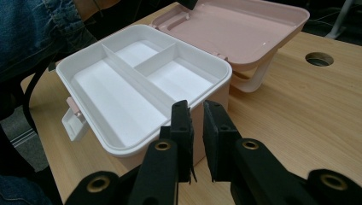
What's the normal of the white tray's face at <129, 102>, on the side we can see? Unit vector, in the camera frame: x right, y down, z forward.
[-0.14, -0.66, -0.74]
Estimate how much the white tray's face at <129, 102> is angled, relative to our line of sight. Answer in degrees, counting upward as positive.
44
